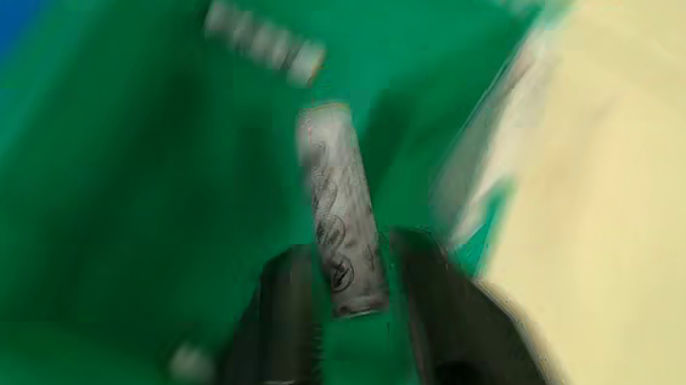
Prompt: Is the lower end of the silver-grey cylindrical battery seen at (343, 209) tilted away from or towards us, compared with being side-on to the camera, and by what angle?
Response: 27 degrees towards us

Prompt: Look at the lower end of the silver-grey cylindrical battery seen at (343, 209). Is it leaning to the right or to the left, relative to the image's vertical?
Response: to the right

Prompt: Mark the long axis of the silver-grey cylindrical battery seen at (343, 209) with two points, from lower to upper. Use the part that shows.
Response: (366, 313) and (320, 105)

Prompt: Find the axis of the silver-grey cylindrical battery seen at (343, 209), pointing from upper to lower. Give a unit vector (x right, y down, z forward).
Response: x=0.19, y=0.86, z=-0.47

